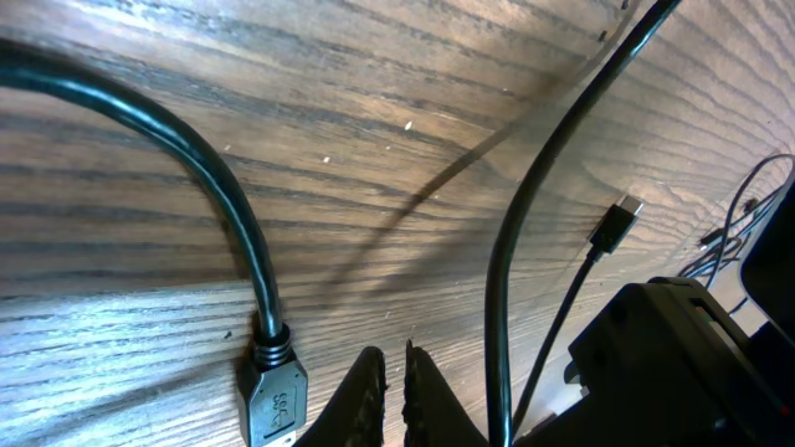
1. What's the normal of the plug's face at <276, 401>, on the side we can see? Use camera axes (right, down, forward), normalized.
(0.59, 0.47, -0.65)
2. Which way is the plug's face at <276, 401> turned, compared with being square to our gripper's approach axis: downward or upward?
Downward
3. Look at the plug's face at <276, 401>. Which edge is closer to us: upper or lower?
The upper edge
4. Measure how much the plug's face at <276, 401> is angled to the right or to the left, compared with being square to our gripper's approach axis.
To the right by 37°
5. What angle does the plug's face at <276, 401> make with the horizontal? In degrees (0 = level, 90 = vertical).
7°
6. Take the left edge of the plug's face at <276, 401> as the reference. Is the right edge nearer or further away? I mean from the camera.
Further away
